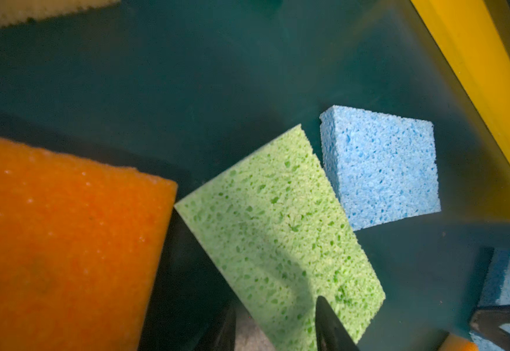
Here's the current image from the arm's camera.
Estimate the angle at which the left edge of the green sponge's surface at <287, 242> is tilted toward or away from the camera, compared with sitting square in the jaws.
Toward by 25 degrees
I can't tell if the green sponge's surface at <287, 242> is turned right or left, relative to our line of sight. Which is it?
Right
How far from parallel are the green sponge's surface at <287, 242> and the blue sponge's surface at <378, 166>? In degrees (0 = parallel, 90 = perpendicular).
1 degree
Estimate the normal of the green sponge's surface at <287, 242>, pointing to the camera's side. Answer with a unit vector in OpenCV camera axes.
[0.34, -0.11, -0.93]
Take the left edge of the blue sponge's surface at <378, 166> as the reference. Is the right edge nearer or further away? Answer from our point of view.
Further away
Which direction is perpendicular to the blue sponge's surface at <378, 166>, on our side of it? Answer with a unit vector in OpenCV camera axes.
[0.35, -0.12, -0.93]
